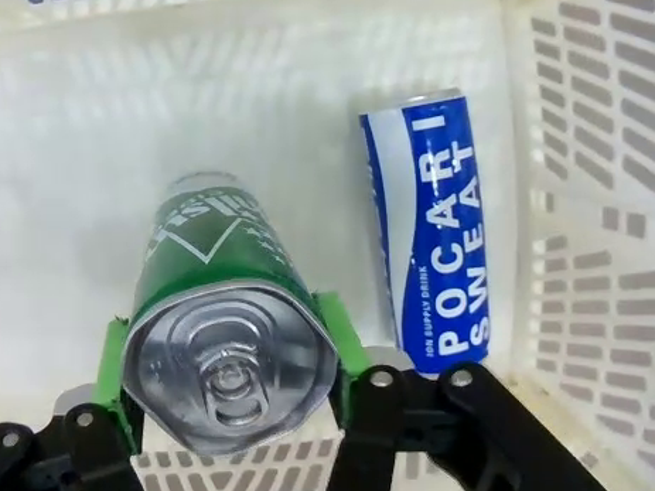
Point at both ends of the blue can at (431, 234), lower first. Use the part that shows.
(442, 372) and (410, 97)
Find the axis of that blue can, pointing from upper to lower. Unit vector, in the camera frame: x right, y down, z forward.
x=0.15, y=0.96, z=0.22
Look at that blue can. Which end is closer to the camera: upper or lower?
The upper end.
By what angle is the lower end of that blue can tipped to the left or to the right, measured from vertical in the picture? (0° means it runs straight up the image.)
To the right by 7 deg.
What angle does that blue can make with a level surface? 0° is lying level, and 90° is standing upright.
2 deg.
